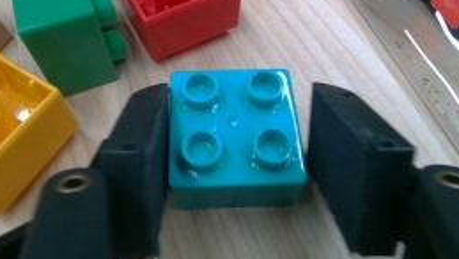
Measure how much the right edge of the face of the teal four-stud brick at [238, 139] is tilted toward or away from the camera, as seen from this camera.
3° away.
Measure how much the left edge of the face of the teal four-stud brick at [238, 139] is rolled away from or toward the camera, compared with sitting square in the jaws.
2° away.
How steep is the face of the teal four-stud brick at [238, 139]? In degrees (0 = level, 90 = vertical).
2°.
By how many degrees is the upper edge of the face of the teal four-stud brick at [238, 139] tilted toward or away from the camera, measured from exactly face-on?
25° away.
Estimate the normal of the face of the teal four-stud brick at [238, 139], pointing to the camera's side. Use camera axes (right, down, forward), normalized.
(0.02, -0.44, -0.90)
